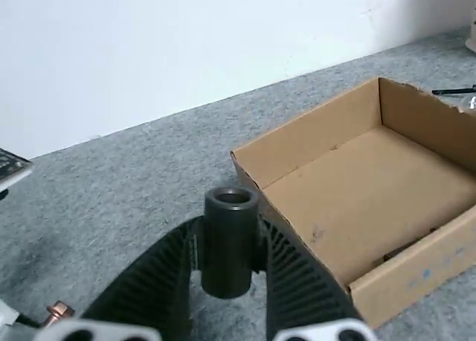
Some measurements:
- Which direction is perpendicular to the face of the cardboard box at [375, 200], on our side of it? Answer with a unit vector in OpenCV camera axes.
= [-0.29, -0.74, -0.61]
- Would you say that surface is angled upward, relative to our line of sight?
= yes
